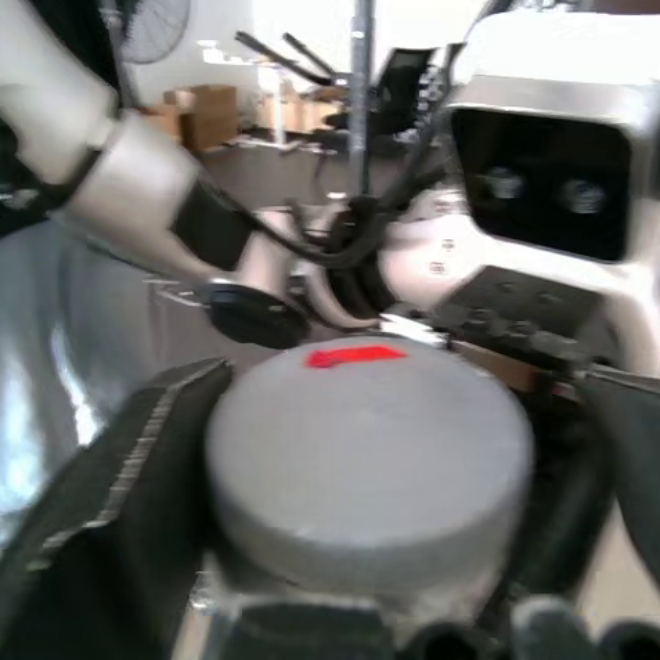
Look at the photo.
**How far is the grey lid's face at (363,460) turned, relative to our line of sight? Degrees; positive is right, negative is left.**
4

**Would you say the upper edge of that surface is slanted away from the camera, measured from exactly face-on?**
yes

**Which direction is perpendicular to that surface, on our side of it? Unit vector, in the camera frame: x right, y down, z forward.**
x=0.02, y=-0.83, z=-0.56

